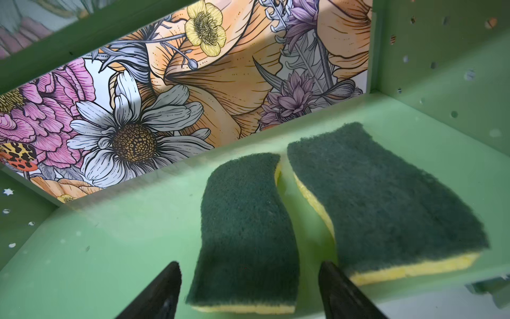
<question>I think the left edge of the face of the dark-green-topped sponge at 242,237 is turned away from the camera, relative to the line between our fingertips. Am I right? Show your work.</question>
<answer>Normal (right, down, forward): (-0.34, -0.71, -0.62)
Line between the fingertips: (1.00, 0.00, 0.04)
Result: Yes</answer>
